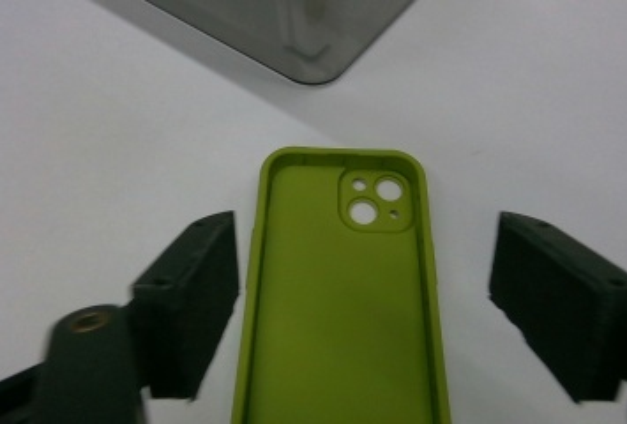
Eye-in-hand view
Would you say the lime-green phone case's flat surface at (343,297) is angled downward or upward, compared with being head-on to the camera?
Up

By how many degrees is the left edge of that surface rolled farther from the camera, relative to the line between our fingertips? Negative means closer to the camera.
-1

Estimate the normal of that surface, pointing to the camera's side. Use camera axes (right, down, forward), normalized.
(-0.01, -0.44, -0.90)

